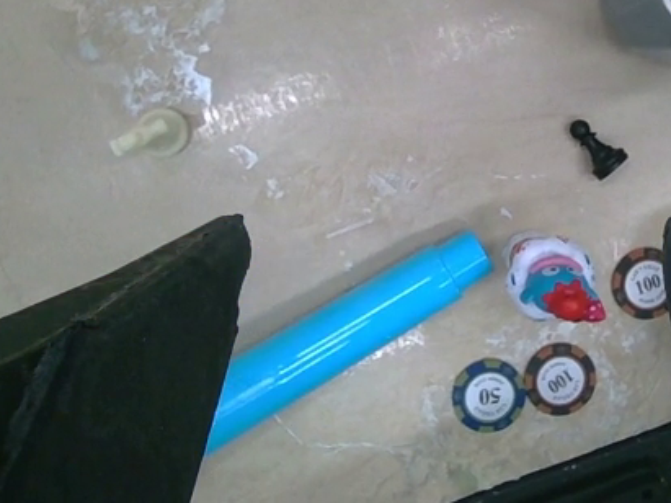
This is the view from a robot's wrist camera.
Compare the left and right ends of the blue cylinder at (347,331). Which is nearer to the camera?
the right end
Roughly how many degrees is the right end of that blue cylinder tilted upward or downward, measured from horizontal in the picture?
31 degrees upward
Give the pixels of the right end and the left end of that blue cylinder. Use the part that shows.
(483,248) and (193,425)
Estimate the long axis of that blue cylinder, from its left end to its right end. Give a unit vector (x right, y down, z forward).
(0.86, -0.50, -0.12)
